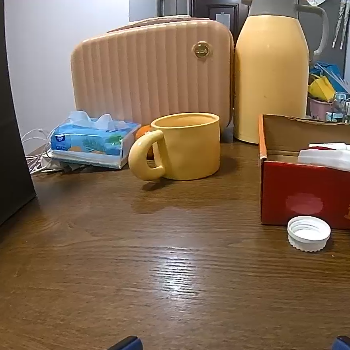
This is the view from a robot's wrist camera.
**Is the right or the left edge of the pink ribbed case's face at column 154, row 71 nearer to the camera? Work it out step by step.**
Normal (right, down, forward): x=-0.20, y=0.39, z=-0.90
Result: right

